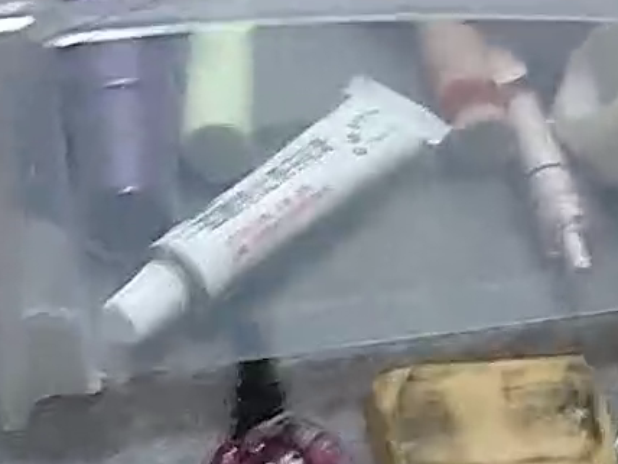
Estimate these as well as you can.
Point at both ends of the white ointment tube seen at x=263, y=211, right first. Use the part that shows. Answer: x=421, y=89 and x=107, y=337
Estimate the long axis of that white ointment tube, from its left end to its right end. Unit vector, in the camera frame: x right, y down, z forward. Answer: (0.75, -0.57, -0.34)
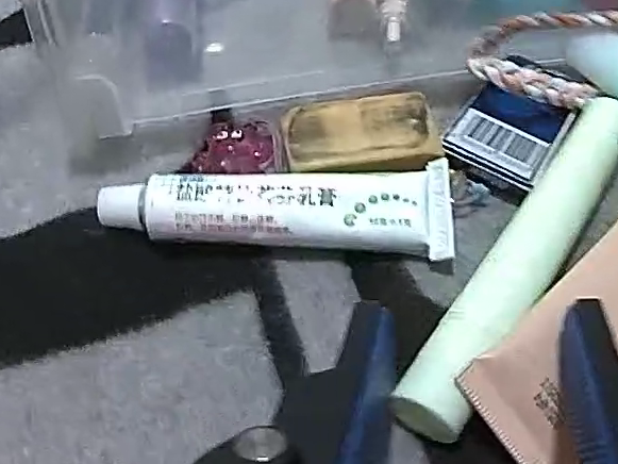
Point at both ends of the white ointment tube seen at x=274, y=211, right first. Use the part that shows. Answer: x=453, y=212 and x=97, y=207
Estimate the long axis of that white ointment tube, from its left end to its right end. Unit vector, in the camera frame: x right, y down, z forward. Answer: (1.00, 0.00, 0.00)
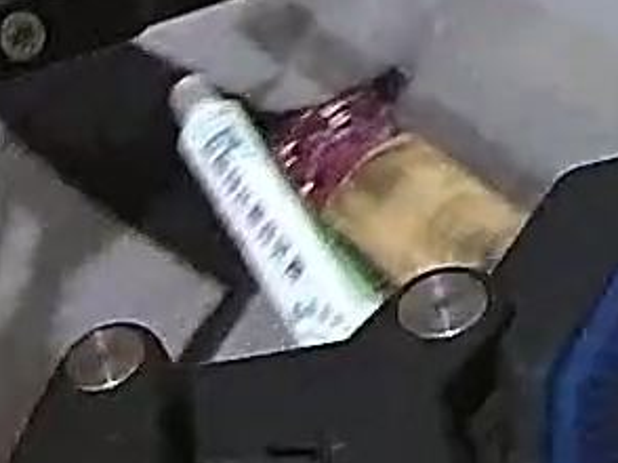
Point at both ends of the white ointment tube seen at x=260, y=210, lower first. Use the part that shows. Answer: x=347, y=337 and x=181, y=78
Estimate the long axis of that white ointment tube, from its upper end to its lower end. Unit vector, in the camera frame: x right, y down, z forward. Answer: (0.46, 0.65, -0.61)
